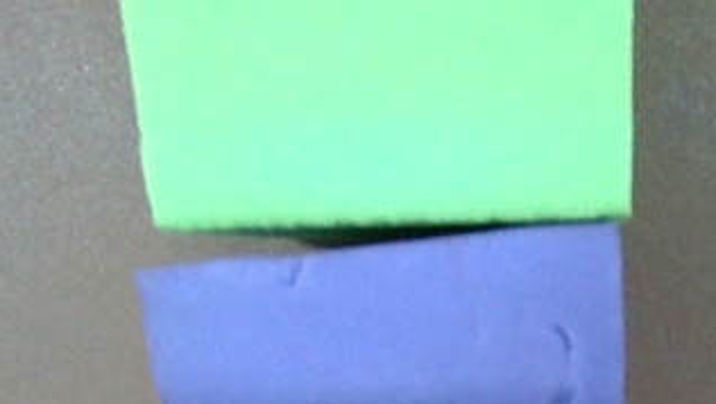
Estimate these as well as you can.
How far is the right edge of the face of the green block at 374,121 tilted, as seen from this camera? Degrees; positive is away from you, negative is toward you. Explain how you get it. Normal (right, down, forward): [-0.21, -0.06, -0.98]
Result: -11
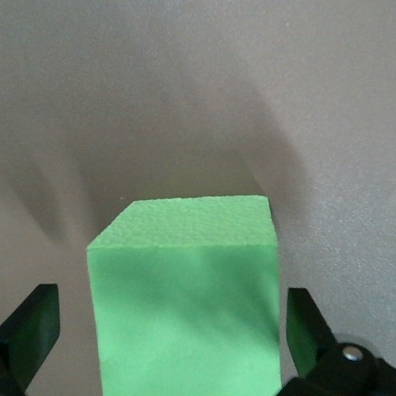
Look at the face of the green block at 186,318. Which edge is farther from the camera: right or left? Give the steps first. Normal (right, down, forward): [-0.10, 0.26, -0.96]
Result: left
